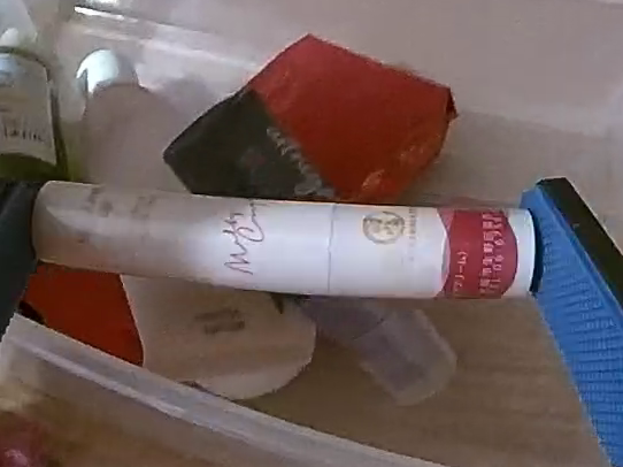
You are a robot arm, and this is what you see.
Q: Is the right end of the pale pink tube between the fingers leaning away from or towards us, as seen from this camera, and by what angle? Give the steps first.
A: Ends: right (535,252); left (33,222)
Axis, left to right (right, down, forward): (1.00, 0.05, -0.05)
Result: 6° towards us
